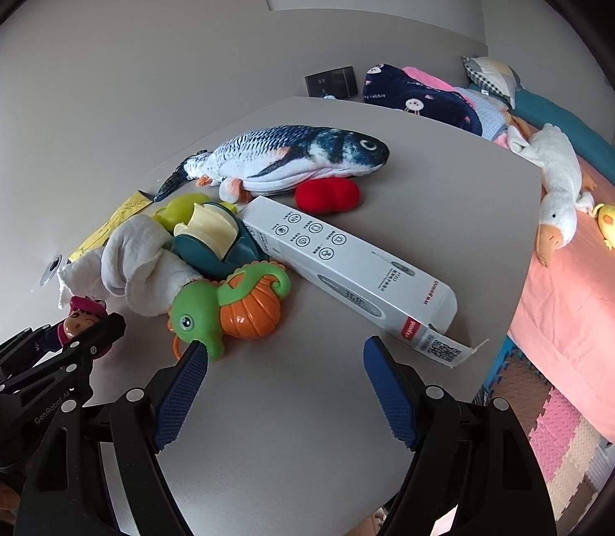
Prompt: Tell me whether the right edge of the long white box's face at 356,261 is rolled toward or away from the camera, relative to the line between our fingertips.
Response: Toward.

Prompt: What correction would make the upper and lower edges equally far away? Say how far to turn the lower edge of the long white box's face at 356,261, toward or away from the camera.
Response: Turn it away from the camera by 36 degrees.

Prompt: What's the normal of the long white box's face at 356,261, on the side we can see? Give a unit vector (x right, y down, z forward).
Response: [-0.18, -0.56, -0.81]

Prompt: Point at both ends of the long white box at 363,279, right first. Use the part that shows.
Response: 476,358 and 243,207

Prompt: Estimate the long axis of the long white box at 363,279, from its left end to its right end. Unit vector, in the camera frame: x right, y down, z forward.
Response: [0.74, 0.50, -0.45]

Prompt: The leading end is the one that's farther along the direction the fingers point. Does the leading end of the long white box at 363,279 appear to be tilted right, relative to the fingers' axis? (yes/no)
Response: No.

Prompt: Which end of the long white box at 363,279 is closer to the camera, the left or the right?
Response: Right.

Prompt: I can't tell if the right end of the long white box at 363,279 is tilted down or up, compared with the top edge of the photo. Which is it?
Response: Down.

